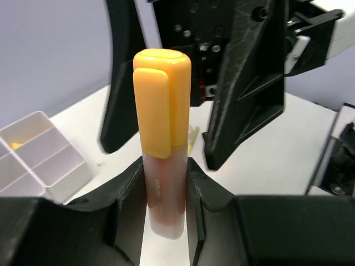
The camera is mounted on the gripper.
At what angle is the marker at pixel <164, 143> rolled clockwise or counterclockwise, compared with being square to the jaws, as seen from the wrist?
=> 0 degrees
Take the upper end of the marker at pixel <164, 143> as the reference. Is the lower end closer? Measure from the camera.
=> no
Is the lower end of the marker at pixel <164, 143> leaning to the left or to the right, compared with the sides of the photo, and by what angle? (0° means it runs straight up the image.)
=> right by 2 degrees
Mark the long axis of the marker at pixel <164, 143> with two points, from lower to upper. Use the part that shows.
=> <167, 239> and <161, 48>
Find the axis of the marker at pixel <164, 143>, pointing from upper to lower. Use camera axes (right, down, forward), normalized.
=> x=-0.01, y=0.82, z=0.58
